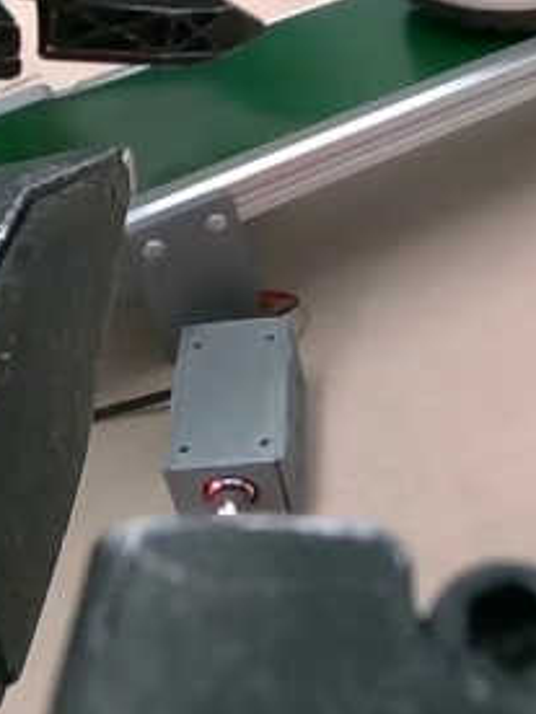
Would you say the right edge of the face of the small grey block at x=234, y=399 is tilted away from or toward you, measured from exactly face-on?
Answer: toward
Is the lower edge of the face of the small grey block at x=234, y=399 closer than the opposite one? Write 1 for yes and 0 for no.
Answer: 1
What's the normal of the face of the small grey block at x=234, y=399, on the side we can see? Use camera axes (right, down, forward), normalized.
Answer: [-0.15, -0.65, -0.74]
